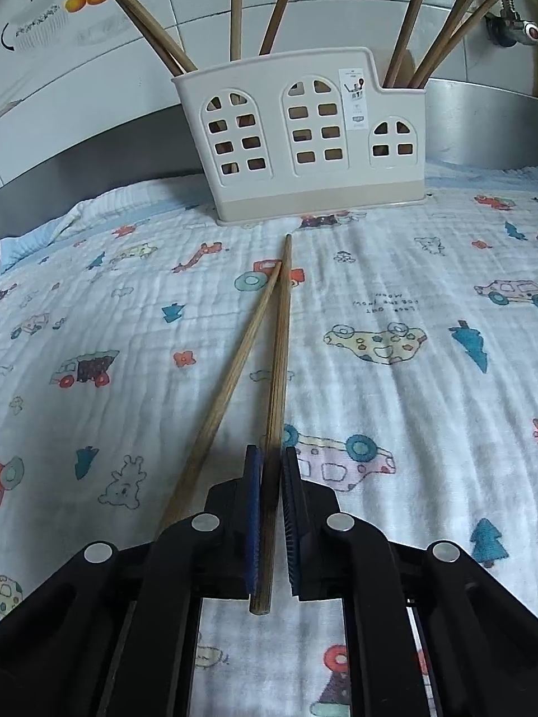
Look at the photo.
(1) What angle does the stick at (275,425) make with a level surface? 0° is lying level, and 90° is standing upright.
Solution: 0 degrees
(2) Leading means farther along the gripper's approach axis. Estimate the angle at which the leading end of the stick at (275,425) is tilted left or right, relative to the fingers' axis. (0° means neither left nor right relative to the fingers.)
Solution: right by 6 degrees
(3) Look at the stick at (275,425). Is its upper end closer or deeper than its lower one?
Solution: deeper
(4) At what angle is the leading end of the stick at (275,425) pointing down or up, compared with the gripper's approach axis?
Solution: up by 36 degrees
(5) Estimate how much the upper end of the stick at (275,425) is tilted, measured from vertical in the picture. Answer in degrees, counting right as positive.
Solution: 4
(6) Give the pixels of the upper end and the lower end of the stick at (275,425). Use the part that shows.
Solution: (288,234) and (260,615)
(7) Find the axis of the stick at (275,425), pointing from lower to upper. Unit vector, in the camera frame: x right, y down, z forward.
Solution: [0.07, -0.76, 0.65]
